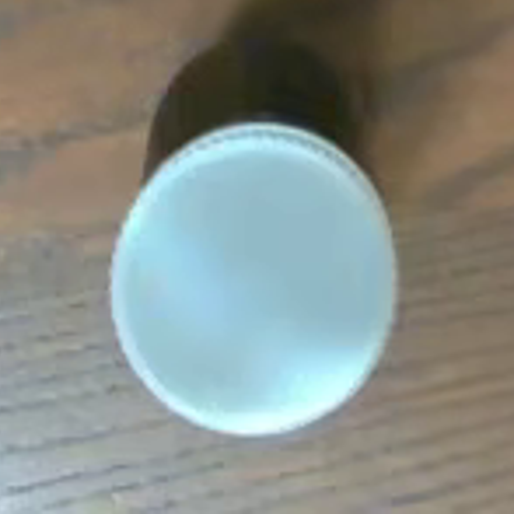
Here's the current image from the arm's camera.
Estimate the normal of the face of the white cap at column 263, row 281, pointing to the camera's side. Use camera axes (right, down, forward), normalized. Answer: [-0.02, 0.14, -0.99]
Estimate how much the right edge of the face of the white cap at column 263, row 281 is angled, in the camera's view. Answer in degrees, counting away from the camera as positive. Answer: -1
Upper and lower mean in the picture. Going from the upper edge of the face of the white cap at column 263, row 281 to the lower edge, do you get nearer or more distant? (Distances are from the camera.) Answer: more distant
